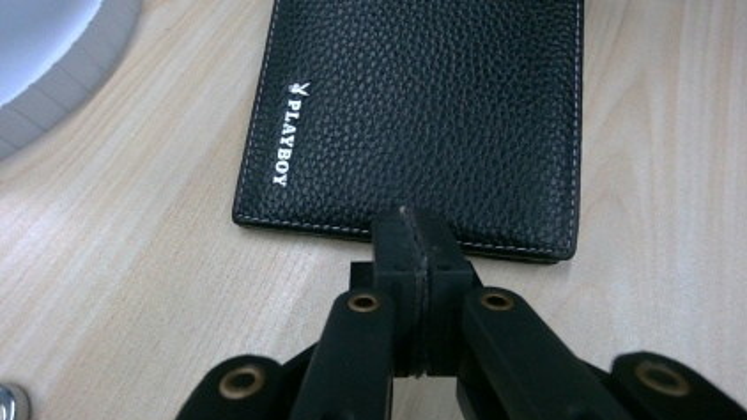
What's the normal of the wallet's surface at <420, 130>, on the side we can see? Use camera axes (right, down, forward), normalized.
(-0.07, -0.27, -0.96)
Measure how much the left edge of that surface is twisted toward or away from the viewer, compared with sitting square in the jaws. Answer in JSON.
{"direction": "away", "degrees": 4}
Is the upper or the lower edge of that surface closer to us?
Lower.
